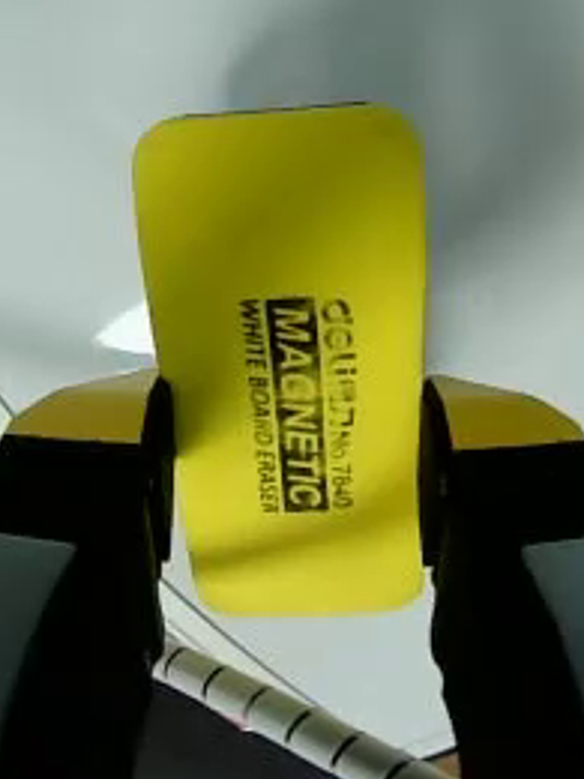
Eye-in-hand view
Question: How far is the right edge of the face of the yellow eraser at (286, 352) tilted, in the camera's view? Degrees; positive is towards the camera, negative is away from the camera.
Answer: 3

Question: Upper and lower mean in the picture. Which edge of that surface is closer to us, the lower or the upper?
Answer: Upper

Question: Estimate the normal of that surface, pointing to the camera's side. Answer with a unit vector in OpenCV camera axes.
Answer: (-0.05, 0.43, -0.90)

